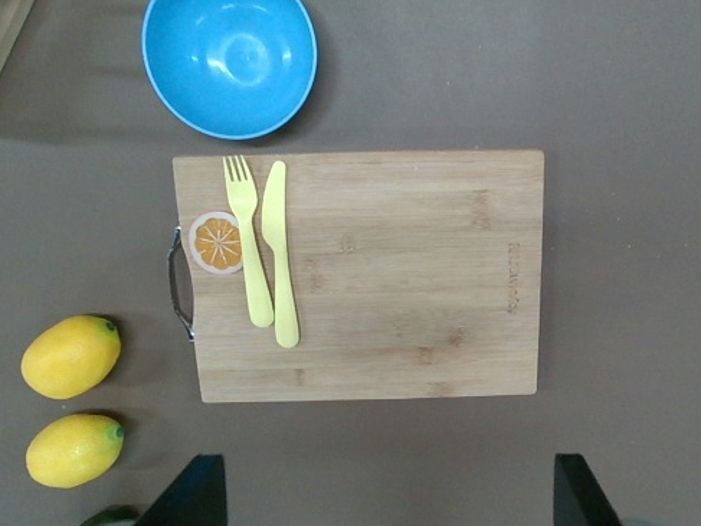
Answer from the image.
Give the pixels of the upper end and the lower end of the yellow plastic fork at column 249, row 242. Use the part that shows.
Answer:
column 235, row 156 and column 263, row 327
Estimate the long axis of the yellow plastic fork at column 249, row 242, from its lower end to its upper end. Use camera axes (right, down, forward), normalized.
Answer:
[-0.12, -0.97, -0.23]
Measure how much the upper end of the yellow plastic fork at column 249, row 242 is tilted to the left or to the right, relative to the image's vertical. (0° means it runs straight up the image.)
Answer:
left by 9 degrees
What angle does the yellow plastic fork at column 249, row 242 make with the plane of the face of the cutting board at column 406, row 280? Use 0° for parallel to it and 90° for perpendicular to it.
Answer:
0 degrees
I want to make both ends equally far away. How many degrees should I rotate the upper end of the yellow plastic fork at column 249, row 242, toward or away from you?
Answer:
turn it away from me by 10 degrees
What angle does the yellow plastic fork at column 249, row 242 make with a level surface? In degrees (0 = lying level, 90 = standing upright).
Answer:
0 degrees
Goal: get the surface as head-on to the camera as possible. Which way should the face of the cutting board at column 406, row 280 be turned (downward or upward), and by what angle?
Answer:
turn it up by 16 degrees
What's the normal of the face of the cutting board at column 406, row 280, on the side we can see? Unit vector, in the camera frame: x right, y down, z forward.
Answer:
[-0.10, 0.24, -0.97]
